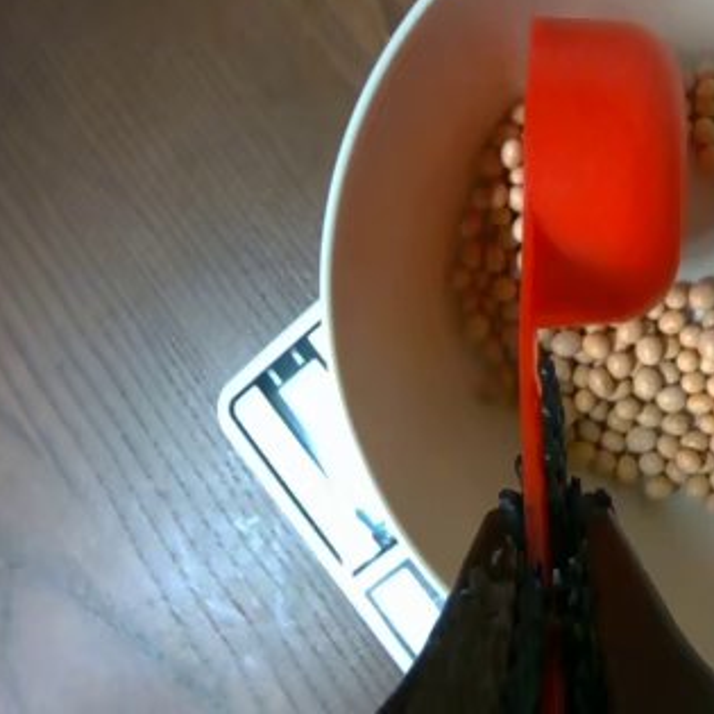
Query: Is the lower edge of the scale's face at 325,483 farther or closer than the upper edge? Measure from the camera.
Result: Farther
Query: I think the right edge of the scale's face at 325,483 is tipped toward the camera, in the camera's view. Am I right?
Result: Yes
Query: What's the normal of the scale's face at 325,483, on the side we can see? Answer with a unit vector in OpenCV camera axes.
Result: [-0.42, 0.13, -0.90]
